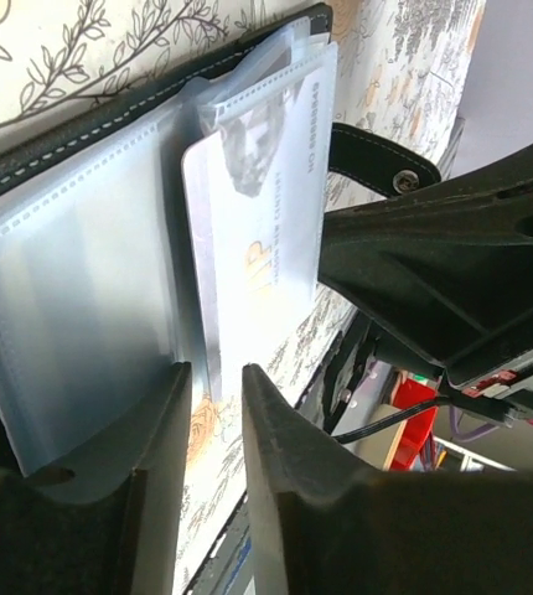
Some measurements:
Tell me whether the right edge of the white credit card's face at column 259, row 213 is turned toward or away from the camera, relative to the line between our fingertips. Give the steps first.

Normal (right, down, forward): x=0.84, y=0.38, z=-0.38
Line between the fingertips: x=1.00, y=0.00, z=0.08
Result: Away

